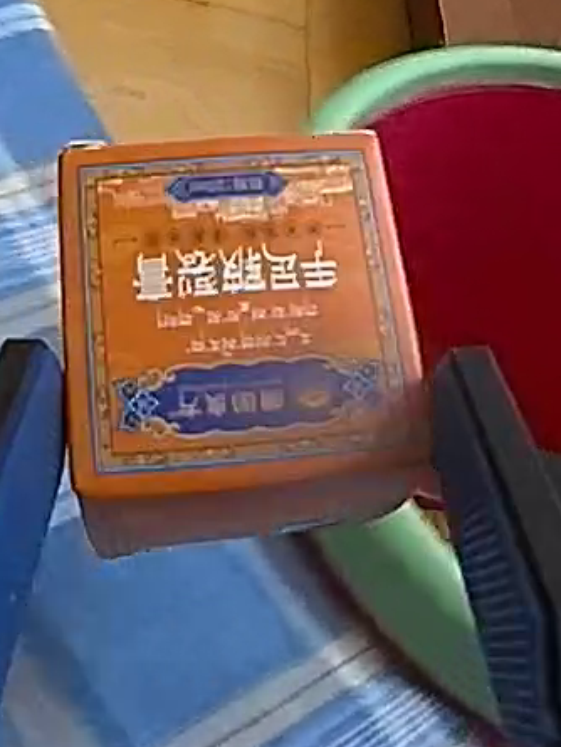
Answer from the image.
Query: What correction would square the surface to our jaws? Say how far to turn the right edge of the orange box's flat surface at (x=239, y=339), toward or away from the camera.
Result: Turn it 4° toward the camera.
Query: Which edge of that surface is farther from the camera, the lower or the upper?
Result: Upper.
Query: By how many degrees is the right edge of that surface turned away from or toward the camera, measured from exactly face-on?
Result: 4° away.
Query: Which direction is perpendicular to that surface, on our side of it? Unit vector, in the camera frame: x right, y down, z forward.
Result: x=0.10, y=-0.31, z=-0.94
